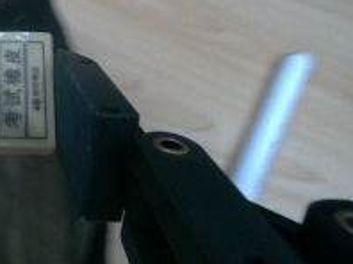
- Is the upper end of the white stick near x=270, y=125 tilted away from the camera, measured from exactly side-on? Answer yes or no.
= yes
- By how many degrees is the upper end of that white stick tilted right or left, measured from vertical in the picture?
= right by 24°
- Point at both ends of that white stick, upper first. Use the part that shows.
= x=302, y=52 and x=239, y=195
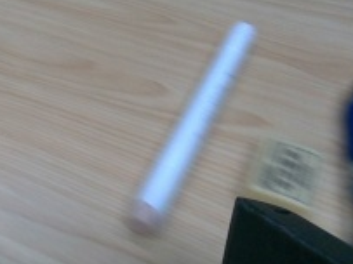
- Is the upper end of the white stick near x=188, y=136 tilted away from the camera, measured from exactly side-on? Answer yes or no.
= yes
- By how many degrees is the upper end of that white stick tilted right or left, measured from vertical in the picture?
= right by 28°
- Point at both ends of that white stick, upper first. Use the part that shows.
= x=249, y=24 and x=137, y=231
